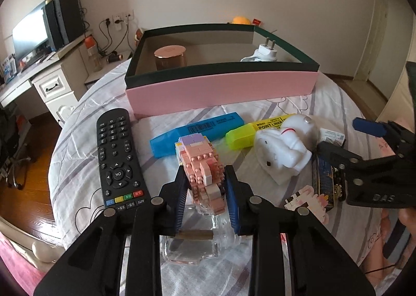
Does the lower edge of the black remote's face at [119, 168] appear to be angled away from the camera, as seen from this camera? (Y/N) N
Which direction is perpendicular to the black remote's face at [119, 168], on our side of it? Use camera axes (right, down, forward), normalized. (0.07, -0.57, -0.82)
